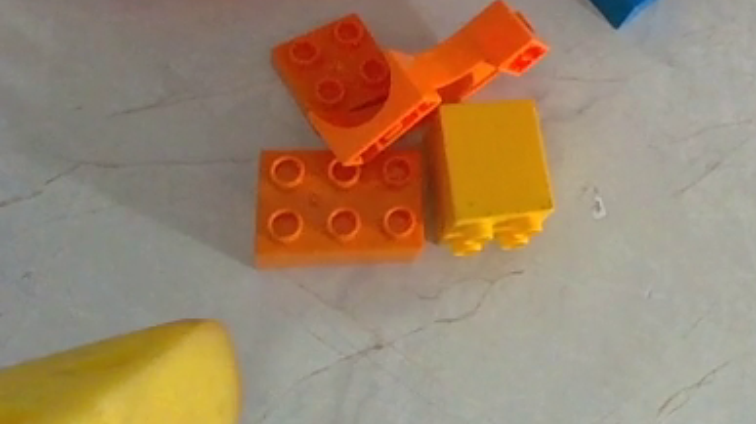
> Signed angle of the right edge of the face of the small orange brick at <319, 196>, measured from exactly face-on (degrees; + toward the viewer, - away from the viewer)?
-3
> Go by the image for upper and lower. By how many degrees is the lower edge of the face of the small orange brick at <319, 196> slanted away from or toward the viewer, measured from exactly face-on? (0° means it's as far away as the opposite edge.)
16 degrees toward
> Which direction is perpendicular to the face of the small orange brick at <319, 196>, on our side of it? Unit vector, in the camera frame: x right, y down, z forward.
[0.11, -0.26, -0.96]
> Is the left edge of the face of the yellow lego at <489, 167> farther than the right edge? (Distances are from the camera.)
nope
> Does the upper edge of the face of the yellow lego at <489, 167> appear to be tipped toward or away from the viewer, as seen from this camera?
away
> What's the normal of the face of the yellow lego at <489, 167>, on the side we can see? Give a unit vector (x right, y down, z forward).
[0.10, -0.26, -0.96]
